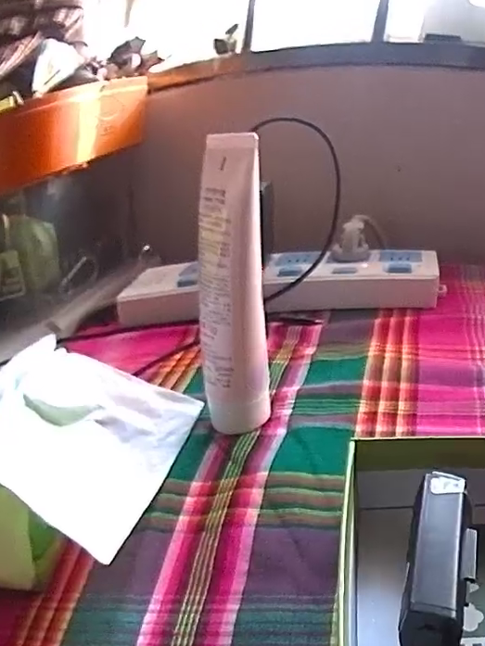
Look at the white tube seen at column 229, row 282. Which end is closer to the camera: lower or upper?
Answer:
Upper.
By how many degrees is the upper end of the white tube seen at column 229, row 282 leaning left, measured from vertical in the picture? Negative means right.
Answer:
2
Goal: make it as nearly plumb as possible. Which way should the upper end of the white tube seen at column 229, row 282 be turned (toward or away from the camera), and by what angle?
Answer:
Turn it 2 deg toward the camera.
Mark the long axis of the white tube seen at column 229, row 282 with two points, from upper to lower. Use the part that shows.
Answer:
column 232, row 132 and column 242, row 433
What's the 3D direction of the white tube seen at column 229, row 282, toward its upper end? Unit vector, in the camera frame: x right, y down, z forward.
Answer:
x=-0.10, y=-0.94, z=-0.33
